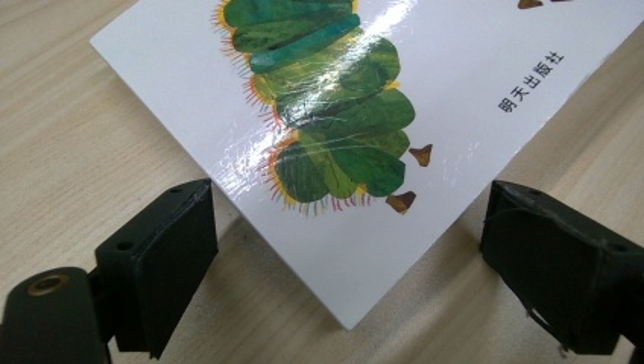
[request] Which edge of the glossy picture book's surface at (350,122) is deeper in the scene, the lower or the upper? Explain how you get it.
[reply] Normal (right, down, forward): [-0.08, -0.26, -0.96]
Result: The upper edge.
